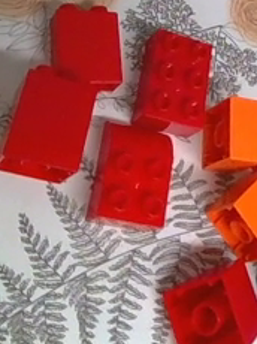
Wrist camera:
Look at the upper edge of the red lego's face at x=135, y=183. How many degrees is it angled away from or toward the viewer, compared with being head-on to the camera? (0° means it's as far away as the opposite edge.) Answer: 13° away
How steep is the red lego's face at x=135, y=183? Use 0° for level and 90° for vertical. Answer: 5°
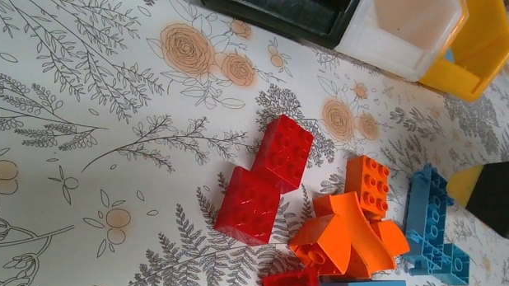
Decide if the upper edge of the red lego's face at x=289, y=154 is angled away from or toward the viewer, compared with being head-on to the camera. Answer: Away
